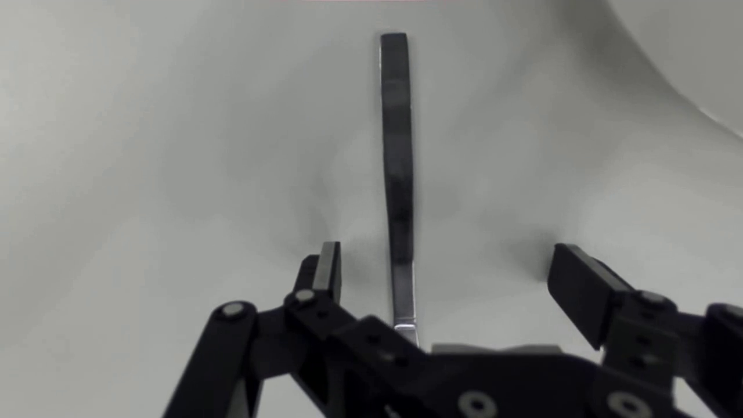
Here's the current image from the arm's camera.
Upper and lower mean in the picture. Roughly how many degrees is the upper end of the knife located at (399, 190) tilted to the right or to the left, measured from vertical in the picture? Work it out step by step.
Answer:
Ends: upper (394, 32); lower (405, 344)
Result: Left by 2°
